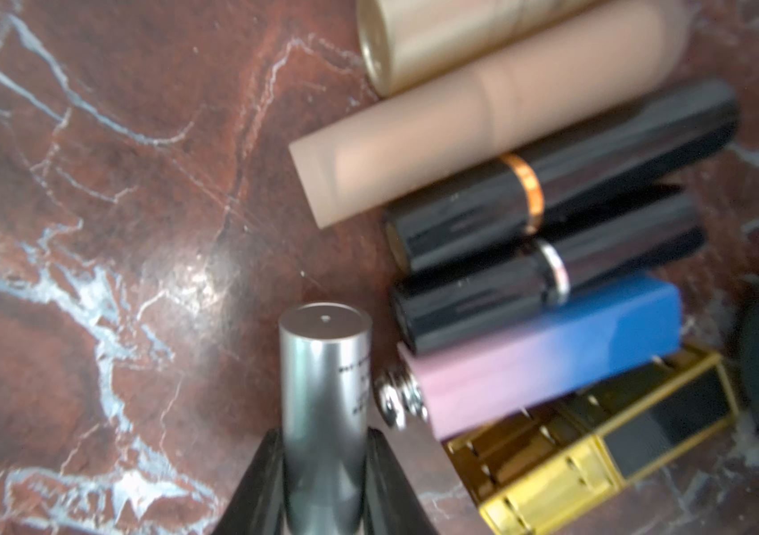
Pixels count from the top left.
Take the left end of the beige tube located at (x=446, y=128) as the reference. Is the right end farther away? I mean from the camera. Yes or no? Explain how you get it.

Ends: right (x=689, y=23); left (x=304, y=190)
Axis, left to right (right, down, forward): [0.93, -0.36, 0.12]
Result: Yes.

